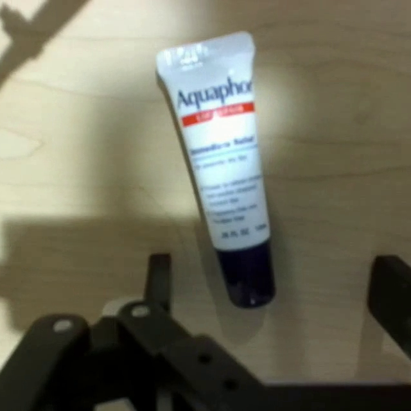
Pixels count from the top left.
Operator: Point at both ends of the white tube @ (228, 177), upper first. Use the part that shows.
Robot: (196, 41) and (258, 306)
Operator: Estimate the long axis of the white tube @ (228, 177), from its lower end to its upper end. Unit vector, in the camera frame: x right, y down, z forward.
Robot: (-0.24, -0.96, -0.16)
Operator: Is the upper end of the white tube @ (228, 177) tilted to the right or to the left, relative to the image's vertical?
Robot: Left.
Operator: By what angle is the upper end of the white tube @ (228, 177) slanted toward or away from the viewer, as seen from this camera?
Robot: Toward by 7°.
